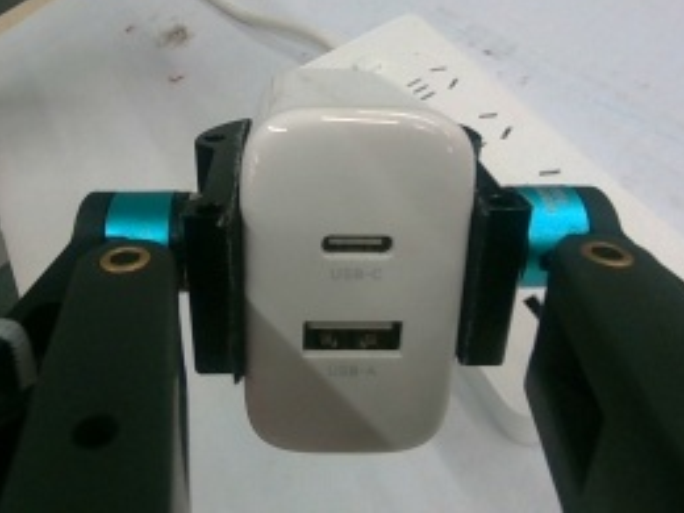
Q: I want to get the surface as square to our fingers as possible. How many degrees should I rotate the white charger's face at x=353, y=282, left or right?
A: Turn it right by 3°
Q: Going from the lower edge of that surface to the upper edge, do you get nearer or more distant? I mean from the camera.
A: Nearer
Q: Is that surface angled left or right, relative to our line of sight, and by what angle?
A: Right by 4°
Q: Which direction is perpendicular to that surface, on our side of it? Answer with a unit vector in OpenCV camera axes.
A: x=0.05, y=0.35, z=-0.94
